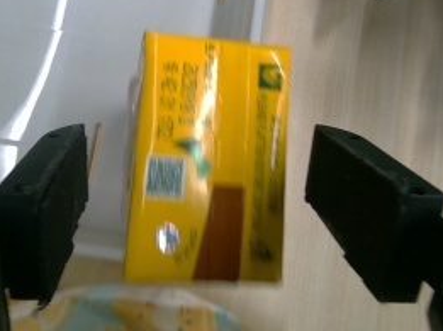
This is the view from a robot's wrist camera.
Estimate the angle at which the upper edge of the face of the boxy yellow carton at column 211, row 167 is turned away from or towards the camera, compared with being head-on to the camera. 1° away from the camera.
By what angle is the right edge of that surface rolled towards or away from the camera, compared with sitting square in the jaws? 4° away from the camera.
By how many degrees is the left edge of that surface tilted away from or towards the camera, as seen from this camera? 11° towards the camera.
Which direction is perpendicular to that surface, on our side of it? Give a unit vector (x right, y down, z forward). (0.22, -0.03, -0.97)
